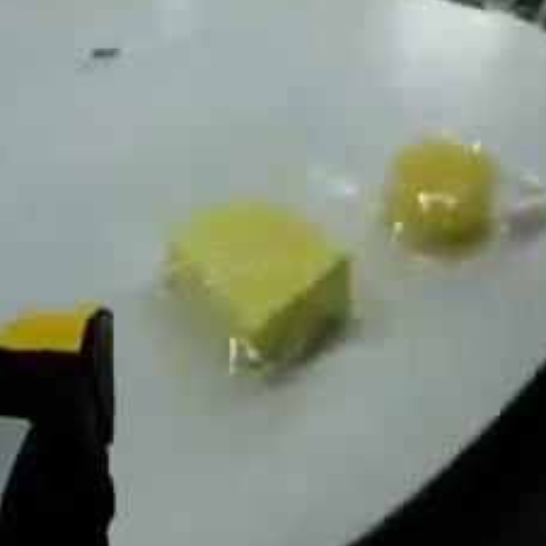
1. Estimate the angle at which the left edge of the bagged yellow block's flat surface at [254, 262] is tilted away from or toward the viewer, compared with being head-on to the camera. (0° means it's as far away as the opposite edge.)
3 degrees away
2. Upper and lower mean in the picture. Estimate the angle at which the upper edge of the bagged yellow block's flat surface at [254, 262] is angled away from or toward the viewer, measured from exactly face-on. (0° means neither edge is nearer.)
45 degrees away
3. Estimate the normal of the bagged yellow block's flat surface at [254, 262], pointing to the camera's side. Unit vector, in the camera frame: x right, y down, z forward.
x=-0.02, y=-0.69, z=-0.72
